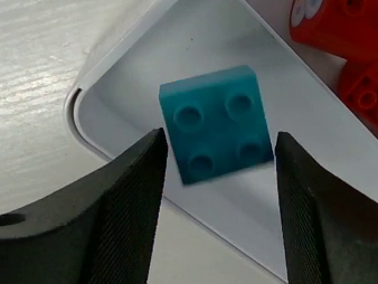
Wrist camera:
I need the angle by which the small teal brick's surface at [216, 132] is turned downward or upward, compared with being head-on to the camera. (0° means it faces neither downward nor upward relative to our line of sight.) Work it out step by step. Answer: Normal (right, down, forward): [-0.01, 0.29, -0.96]
Result: Downward by 16°.
